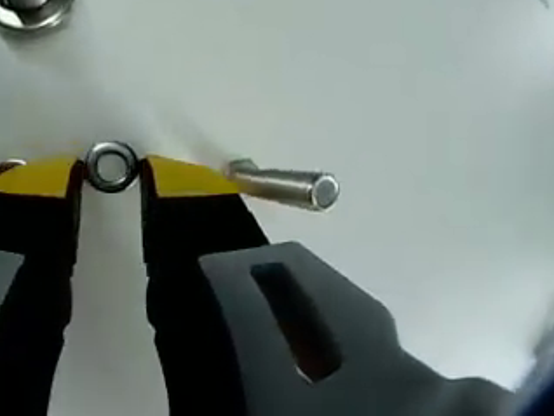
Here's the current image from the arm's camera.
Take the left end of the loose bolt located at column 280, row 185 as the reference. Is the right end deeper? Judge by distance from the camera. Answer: No
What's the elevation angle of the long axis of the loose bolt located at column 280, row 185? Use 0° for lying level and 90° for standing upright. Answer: 86°
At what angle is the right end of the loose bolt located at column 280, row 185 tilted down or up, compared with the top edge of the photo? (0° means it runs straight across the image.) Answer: 13° down
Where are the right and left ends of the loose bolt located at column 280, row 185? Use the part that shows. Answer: column 338, row 197 and column 223, row 171
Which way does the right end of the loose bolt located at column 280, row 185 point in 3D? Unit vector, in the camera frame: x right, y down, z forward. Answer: (0.50, 0.20, -0.84)
